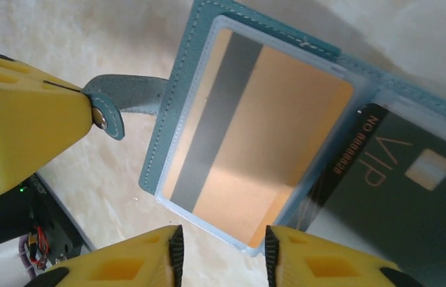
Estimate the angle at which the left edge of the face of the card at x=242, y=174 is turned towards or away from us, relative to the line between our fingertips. away from us by 21°
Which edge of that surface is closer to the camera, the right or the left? the right edge
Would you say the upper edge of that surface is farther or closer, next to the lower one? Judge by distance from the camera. closer
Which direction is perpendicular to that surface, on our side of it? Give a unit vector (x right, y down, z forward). x=-0.35, y=0.31, z=-0.88
